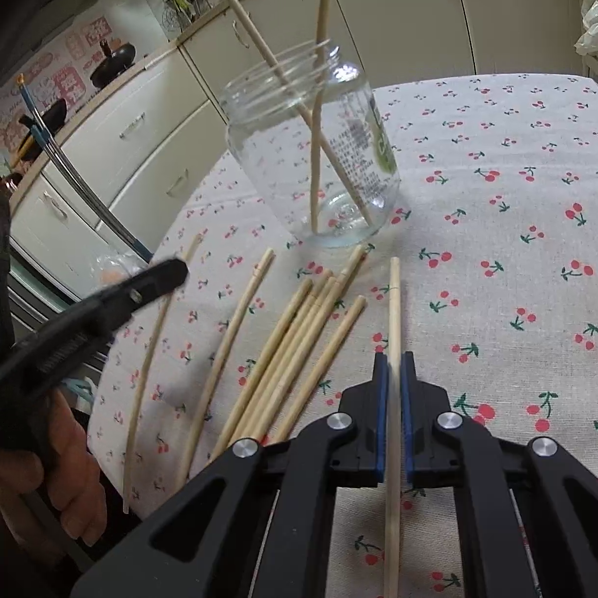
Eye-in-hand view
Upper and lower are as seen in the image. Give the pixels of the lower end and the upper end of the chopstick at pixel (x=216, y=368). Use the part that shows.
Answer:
(x=179, y=492) and (x=271, y=249)
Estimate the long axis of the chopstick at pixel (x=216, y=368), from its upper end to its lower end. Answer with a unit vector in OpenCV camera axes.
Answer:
[-0.38, 0.86, -0.34]
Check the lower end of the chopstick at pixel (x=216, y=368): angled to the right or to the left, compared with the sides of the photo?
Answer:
To the left.
